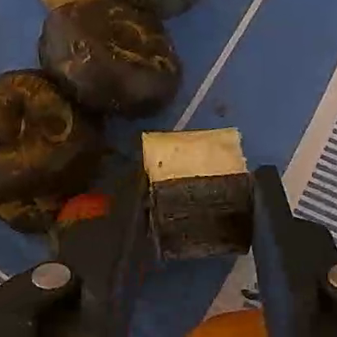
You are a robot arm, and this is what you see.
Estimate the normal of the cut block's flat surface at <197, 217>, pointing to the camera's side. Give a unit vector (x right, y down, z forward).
[0.02, 0.51, -0.86]

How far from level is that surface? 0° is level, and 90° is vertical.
45 degrees

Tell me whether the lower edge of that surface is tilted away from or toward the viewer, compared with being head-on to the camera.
away from the viewer

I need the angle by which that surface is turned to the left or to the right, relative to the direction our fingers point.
to the right by 4 degrees

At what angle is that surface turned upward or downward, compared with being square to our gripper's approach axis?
downward by 2 degrees

